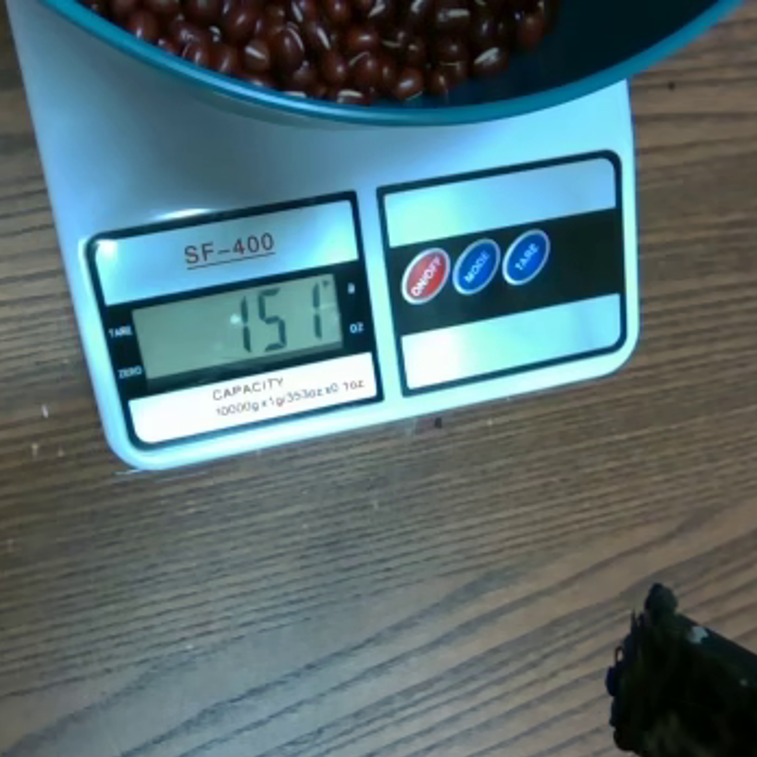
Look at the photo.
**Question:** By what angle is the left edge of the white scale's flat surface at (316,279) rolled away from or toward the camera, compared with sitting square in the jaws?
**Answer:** toward by 10 degrees

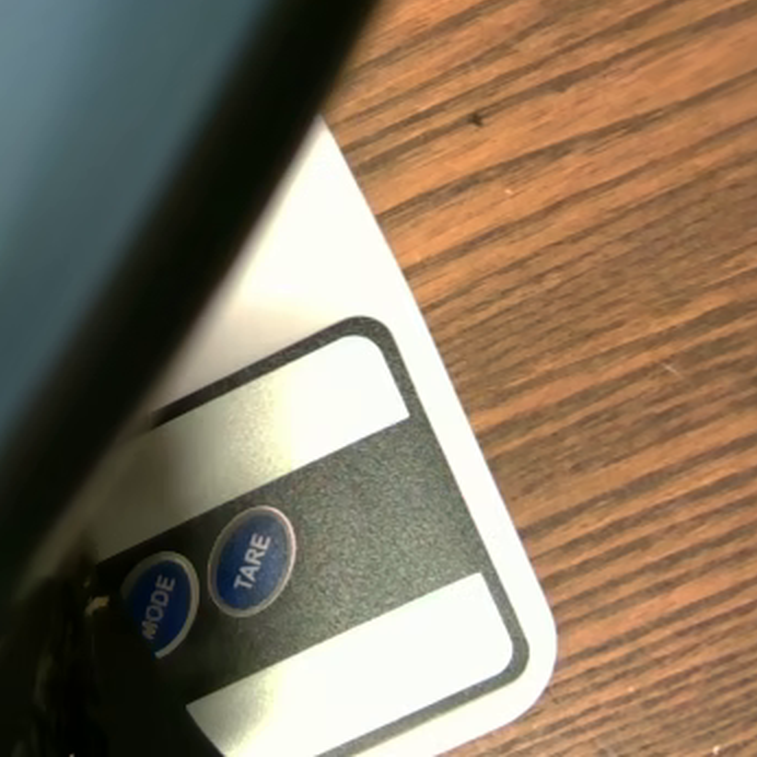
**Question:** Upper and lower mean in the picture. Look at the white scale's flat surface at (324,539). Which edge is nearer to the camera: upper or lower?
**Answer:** upper

